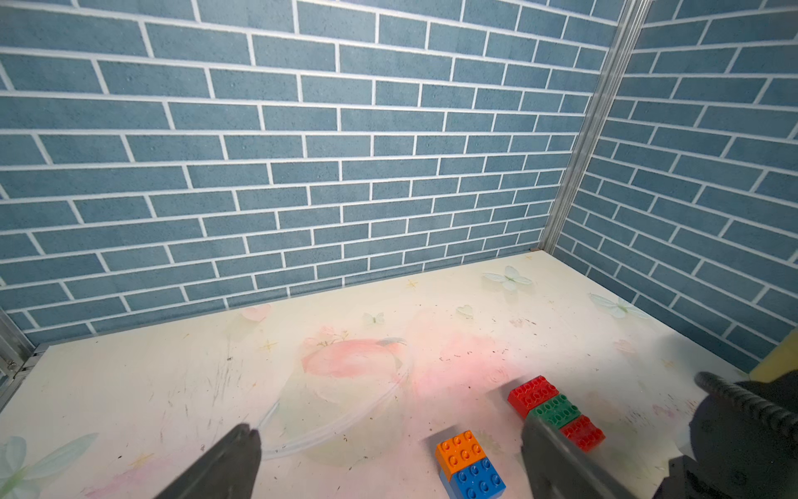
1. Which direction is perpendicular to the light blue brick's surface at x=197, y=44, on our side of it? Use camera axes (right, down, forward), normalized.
x=0.39, y=0.48, z=-0.79
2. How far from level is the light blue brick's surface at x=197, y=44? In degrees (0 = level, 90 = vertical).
90°
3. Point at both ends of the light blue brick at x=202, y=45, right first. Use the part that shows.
x=248, y=49 and x=150, y=41
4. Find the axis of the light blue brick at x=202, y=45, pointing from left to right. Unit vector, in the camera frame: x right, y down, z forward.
x=0.92, y=-0.13, z=0.38
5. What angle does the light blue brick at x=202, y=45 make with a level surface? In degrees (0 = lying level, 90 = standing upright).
0°
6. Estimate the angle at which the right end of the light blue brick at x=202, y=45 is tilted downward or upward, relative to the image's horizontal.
downward by 5°
